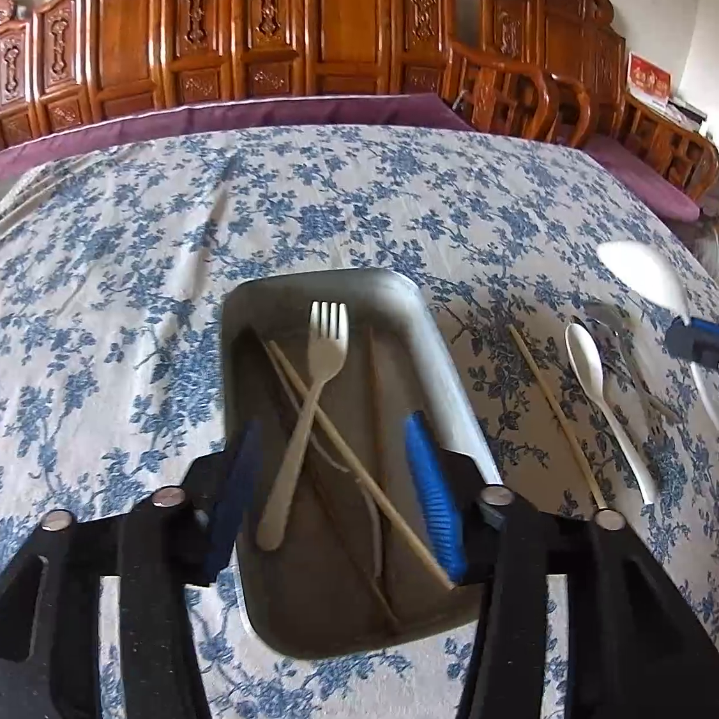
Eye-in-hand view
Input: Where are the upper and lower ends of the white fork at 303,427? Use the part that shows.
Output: 342,303 and 264,550
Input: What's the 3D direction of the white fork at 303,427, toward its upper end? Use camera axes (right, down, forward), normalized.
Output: (0.23, -0.87, 0.44)
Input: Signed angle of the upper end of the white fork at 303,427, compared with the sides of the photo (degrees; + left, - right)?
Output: -18
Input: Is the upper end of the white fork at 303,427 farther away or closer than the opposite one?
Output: Farther away
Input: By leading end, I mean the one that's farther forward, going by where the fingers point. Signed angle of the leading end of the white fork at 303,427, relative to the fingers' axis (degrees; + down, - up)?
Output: -44
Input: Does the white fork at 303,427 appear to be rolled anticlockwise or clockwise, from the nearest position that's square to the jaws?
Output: Clockwise
